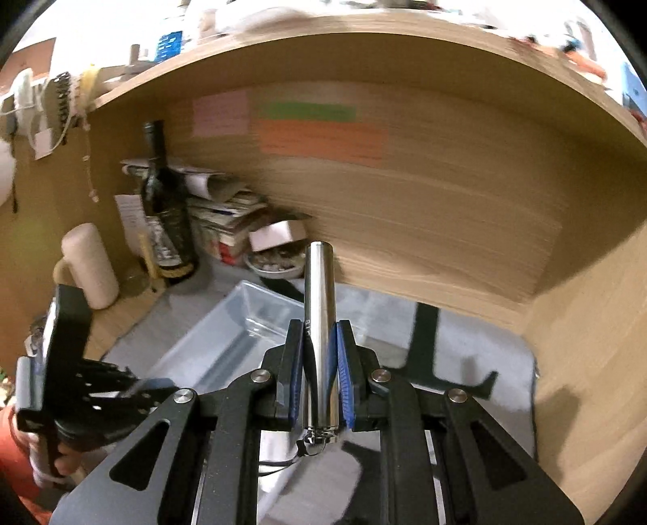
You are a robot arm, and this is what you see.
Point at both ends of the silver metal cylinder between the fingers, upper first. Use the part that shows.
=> 317,241 and 324,443
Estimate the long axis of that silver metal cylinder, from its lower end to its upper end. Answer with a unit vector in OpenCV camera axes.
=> x=-0.04, y=-0.81, z=0.59
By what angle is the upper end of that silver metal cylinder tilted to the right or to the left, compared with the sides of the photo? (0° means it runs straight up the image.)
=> Left by 2 deg
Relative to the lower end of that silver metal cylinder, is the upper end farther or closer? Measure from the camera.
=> Farther
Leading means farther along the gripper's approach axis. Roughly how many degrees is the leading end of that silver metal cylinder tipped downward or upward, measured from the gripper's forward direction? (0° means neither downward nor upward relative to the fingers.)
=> Up by 40 deg
